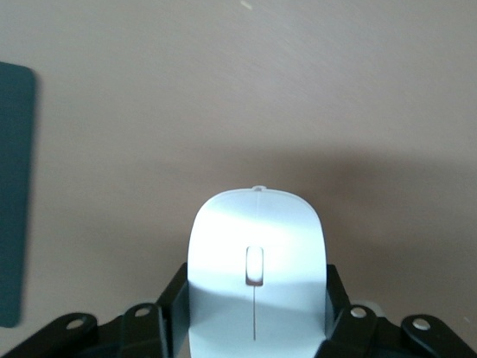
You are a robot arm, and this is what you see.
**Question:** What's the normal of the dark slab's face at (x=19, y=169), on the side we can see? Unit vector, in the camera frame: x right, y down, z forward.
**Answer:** x=-0.22, y=0.22, z=-0.95

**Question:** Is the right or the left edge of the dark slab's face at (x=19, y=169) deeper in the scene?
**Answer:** the left edge

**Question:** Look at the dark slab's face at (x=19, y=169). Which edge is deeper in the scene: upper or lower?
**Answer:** the lower edge

